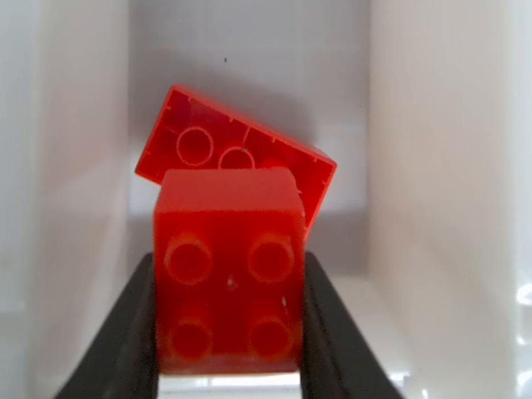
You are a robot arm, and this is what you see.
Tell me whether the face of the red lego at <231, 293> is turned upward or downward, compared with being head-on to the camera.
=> Downward
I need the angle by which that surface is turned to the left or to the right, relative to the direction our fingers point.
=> 1 deg to the right
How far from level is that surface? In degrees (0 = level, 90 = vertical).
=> 1 deg
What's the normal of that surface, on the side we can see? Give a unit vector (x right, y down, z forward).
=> (0.11, 0.34, -0.93)
